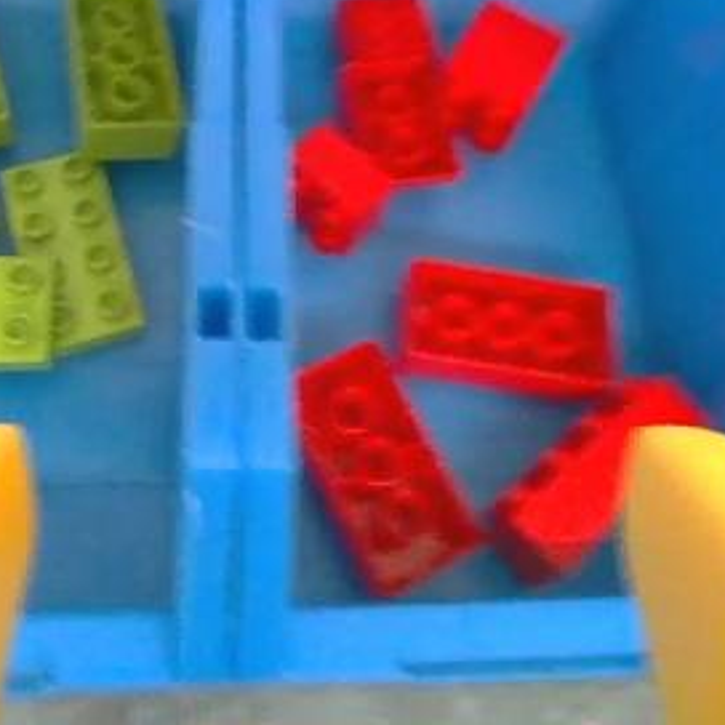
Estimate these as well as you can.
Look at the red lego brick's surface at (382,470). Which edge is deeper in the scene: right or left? The right edge.
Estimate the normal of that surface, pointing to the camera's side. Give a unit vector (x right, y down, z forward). x=0.14, y=-0.25, z=-0.96
